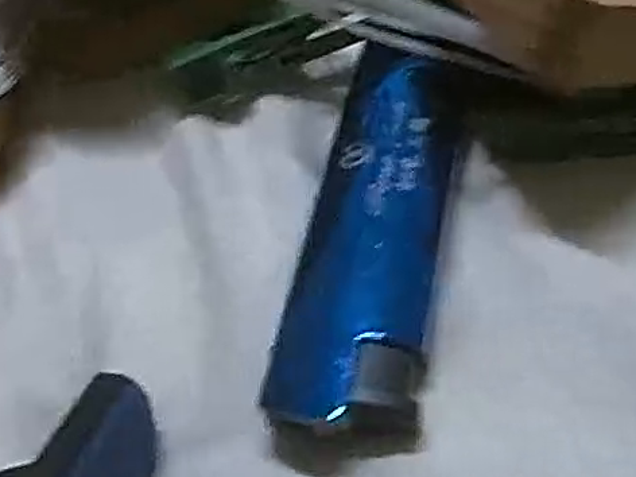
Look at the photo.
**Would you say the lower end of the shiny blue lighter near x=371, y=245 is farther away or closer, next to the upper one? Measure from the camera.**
closer

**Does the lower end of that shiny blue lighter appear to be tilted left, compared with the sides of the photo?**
yep

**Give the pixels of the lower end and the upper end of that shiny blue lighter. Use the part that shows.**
x=330, y=437 and x=415, y=53

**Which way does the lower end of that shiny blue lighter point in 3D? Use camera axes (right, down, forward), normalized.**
(-0.22, 0.81, -0.54)

